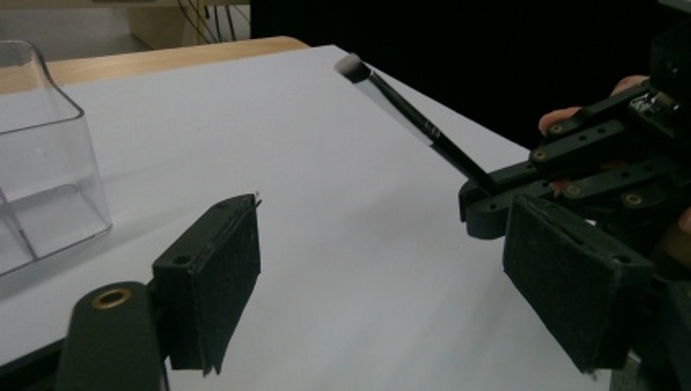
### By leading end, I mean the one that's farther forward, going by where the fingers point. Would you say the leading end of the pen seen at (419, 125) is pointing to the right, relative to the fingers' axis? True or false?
True

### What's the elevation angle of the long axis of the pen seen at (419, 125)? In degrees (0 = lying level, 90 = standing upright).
29°

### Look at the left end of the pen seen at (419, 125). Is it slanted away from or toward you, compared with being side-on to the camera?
Toward me

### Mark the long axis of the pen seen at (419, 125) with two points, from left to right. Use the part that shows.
(340, 58) and (498, 192)

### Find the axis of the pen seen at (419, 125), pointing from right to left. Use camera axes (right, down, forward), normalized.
x=-0.72, y=-0.40, z=-0.57

